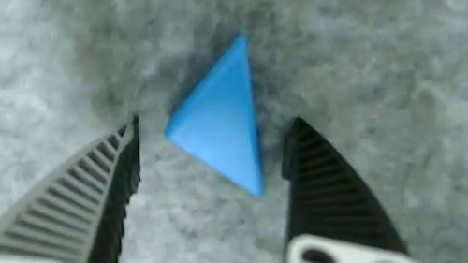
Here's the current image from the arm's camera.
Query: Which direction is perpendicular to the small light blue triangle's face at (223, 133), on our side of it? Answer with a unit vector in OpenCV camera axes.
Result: x=0.02, y=0.47, z=-0.88
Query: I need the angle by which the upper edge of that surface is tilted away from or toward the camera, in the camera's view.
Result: 28 degrees toward
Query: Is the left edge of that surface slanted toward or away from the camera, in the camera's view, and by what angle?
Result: 0 degrees
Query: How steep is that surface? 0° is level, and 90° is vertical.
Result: 3 degrees
